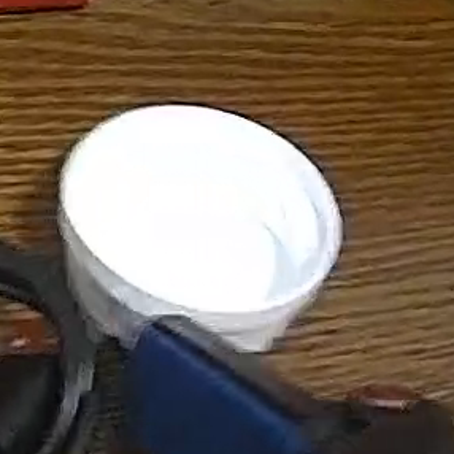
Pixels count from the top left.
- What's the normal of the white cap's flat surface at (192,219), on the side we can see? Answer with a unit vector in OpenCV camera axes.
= x=0.13, y=-0.76, z=-0.64
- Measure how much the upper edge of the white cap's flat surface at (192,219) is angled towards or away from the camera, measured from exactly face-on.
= away by 50 deg
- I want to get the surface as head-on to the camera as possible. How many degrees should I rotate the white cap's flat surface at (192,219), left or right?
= turn it left by 10 deg
